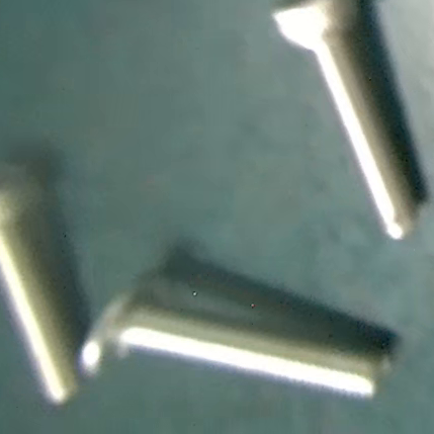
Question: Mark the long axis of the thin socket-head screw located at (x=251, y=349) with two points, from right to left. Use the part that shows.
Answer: (x=383, y=381) and (x=101, y=315)

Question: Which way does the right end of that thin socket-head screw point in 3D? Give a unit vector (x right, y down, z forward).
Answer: [0.85, 0.38, -0.36]

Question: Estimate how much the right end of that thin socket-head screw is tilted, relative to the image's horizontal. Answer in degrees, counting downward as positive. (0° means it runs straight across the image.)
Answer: 13

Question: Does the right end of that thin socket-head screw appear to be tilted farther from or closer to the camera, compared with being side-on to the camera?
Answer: closer

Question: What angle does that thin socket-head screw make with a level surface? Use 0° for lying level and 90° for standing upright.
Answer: 5°

